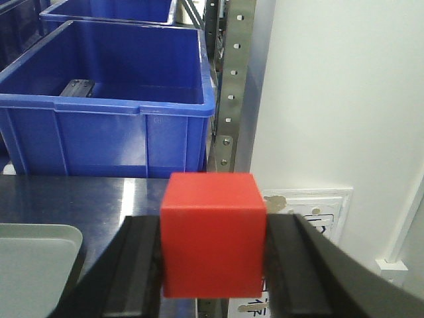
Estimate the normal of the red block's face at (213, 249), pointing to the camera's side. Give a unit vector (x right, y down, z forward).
[0.07, 0.43, -0.90]

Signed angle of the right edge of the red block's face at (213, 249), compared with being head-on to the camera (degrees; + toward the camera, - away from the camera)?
-5

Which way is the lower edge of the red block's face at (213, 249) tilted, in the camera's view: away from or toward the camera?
away from the camera

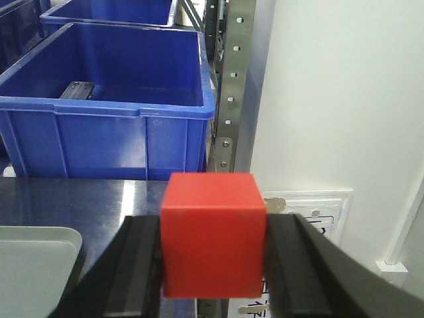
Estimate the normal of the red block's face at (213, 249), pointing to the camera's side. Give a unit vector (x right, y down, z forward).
[0.07, 0.33, -0.94]

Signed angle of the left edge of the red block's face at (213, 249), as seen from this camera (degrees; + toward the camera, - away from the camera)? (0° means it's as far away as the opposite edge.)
5

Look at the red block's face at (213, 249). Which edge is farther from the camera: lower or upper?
the lower edge

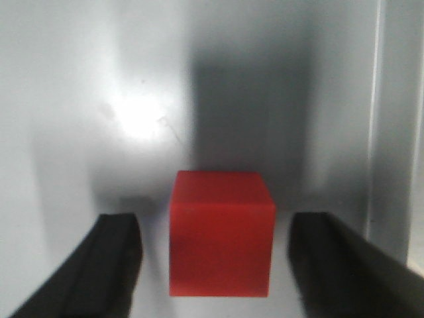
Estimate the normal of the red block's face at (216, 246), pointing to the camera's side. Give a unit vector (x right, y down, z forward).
[-0.02, 0.25, -0.97]

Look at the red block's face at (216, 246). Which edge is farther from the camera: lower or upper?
the lower edge

